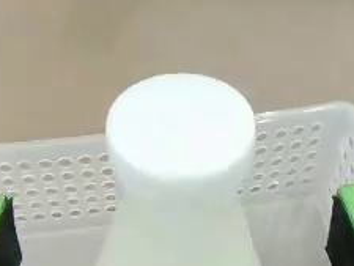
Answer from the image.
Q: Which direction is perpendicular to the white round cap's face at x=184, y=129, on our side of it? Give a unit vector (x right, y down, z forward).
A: [0.02, -0.69, -0.73]
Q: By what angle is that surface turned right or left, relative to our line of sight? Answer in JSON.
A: {"direction": "right", "degrees": 2}
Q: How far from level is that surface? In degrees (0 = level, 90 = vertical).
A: 1 degree
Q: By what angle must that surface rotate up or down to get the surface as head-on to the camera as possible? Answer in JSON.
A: {"turn": "down", "degrees": 44}
